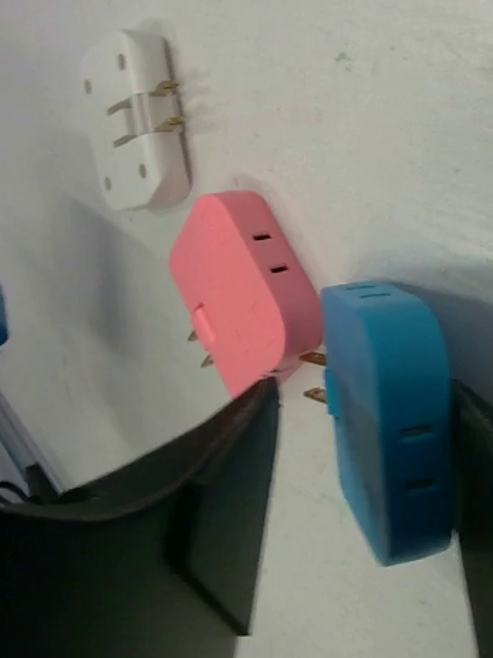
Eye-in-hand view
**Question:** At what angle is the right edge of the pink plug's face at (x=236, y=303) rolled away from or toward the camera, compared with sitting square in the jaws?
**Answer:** 44 deg toward

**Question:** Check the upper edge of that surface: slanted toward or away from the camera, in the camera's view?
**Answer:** toward

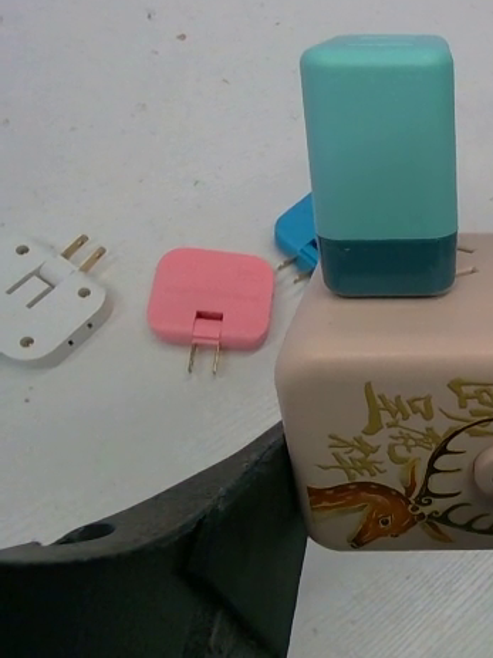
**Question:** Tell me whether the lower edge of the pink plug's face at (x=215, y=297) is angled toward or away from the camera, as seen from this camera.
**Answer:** toward

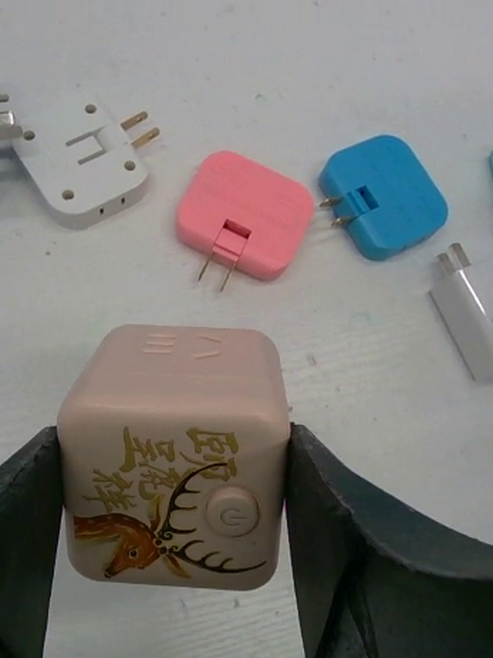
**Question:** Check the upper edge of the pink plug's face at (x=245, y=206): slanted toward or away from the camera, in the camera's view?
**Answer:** away

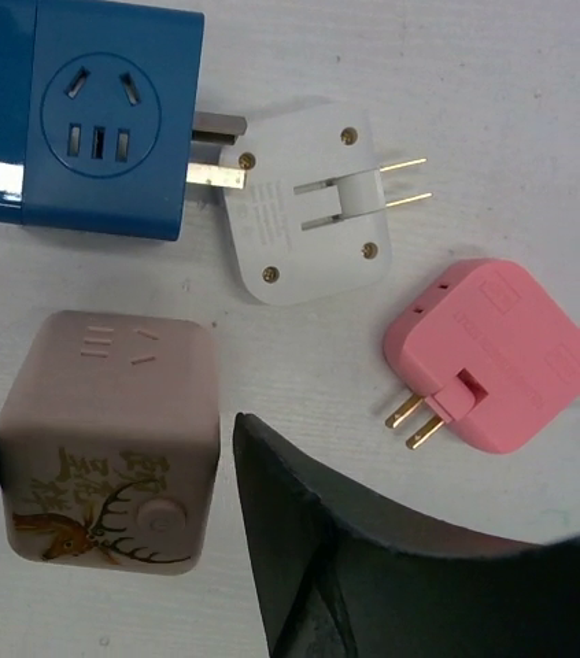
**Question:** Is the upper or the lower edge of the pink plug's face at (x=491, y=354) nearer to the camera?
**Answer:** upper

